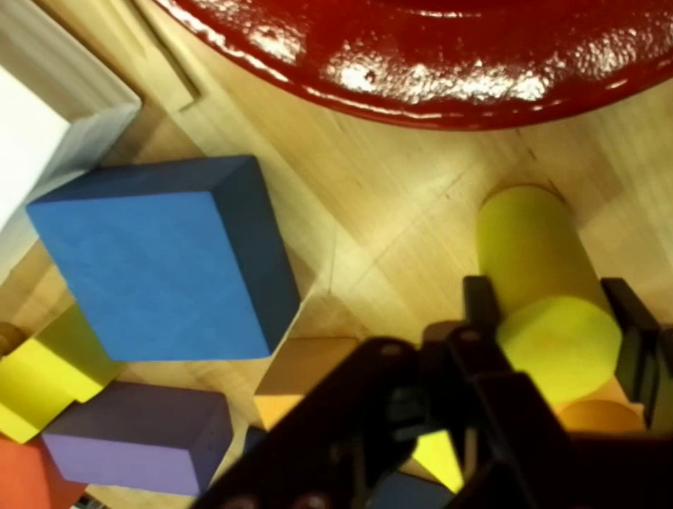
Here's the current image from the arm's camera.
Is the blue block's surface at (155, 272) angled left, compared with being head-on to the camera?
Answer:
yes
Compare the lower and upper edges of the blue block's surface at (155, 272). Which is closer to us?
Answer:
upper
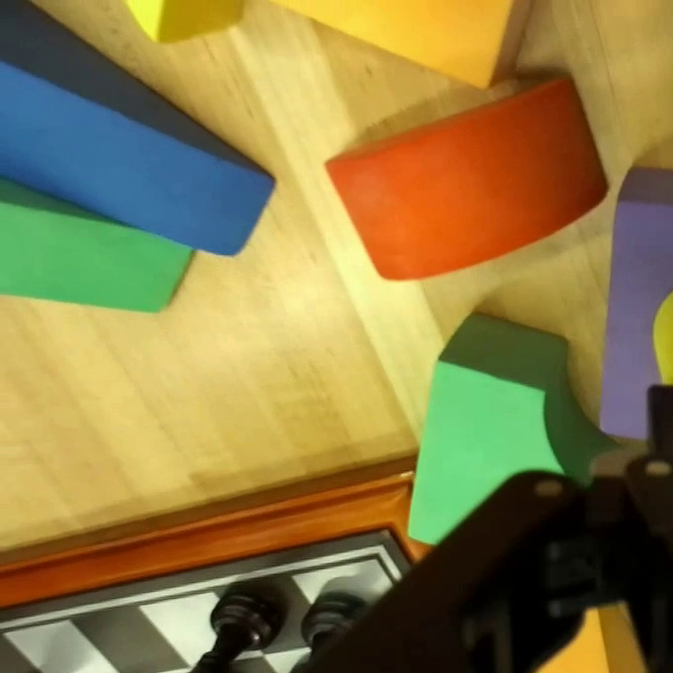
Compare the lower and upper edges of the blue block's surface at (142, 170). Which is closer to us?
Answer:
upper
